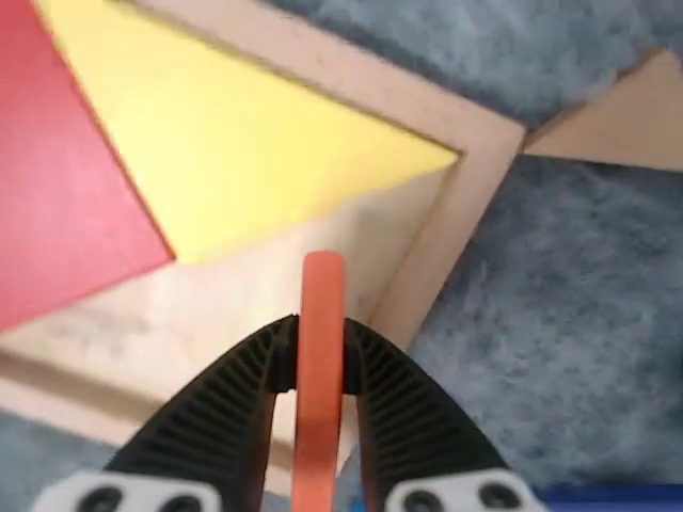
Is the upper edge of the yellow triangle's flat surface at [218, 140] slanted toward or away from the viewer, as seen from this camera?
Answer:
Toward
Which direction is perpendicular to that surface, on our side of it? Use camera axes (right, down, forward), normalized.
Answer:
x=-0.06, y=0.42, z=-0.91
